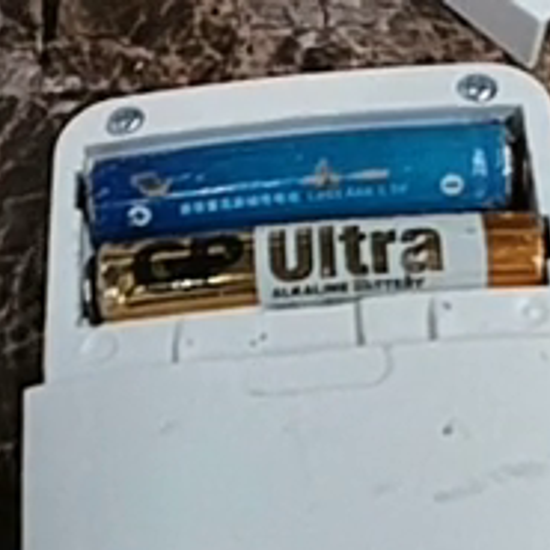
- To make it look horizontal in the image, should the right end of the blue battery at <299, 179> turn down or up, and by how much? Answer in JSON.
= {"turn": "down", "degrees": 5}
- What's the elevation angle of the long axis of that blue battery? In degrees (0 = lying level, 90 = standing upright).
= 1 degree.
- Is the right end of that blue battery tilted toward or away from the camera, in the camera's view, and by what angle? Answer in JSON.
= {"direction": "toward", "degrees": 2}
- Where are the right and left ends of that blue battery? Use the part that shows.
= <514, 166> and <86, 206>
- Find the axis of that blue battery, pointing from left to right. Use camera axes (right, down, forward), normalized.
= x=0.99, y=-0.10, z=-0.07
